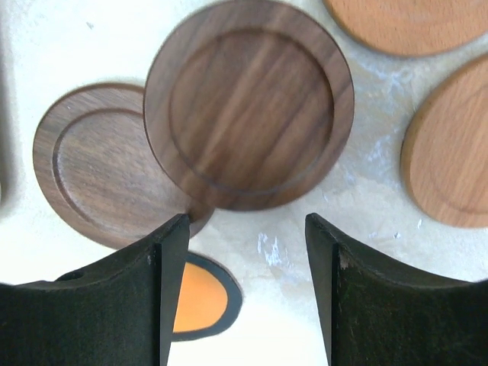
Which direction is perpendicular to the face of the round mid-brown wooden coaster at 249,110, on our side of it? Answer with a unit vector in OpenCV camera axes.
[-0.03, 0.42, -0.91]
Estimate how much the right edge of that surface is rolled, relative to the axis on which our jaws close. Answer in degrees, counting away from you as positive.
-1
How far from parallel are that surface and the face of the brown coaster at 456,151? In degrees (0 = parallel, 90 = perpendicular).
4°
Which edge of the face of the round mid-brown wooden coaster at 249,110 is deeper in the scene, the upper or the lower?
lower
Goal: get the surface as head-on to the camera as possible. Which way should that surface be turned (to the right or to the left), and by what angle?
turn it right by 1°
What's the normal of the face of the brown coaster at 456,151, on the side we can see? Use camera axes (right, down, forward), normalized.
[0.04, 0.44, -0.90]
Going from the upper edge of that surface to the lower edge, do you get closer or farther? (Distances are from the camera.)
farther
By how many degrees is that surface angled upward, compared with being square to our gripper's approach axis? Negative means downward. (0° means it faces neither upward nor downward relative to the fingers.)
24
